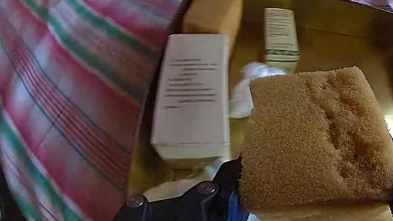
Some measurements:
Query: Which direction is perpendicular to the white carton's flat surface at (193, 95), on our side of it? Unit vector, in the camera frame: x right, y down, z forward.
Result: (-0.10, -0.50, -0.86)
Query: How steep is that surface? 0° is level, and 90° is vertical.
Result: 2°.
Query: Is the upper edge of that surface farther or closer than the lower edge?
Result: Farther.
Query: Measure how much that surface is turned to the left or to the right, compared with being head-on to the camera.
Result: 7° left.
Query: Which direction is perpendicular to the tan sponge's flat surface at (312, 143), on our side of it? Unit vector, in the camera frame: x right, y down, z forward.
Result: (-0.33, -0.58, -0.75)
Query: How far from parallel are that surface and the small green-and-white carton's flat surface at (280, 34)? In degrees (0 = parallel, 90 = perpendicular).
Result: 17°.
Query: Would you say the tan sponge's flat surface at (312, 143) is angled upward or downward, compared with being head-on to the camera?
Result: Up.
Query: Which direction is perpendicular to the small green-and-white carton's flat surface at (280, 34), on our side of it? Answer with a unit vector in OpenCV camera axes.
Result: (-0.10, -0.45, -0.89)
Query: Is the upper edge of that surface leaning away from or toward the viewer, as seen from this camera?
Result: Away.
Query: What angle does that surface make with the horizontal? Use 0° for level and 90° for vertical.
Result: 1°.
